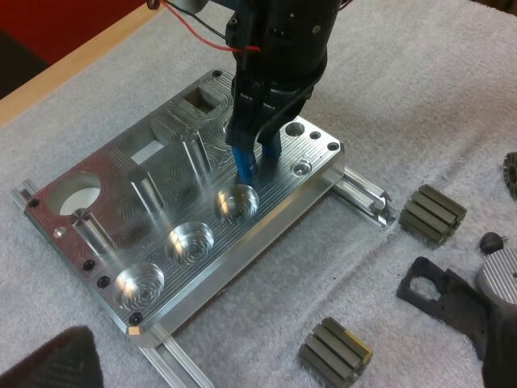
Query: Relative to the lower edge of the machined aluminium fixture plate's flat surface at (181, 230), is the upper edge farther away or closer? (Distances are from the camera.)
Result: farther away
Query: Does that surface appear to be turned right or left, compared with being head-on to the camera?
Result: left
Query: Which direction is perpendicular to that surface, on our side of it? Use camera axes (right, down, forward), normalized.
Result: [-0.14, -0.56, -0.82]
